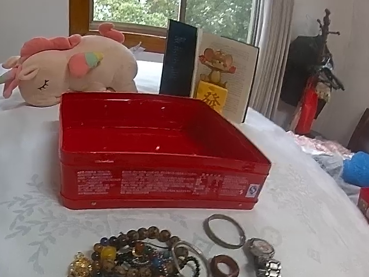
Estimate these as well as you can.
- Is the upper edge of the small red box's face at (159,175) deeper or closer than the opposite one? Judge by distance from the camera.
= Closer.
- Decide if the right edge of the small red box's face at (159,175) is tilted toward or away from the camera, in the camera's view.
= Away from the camera.
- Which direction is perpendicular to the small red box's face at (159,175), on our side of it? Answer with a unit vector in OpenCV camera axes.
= [0.34, 0.41, -0.84]
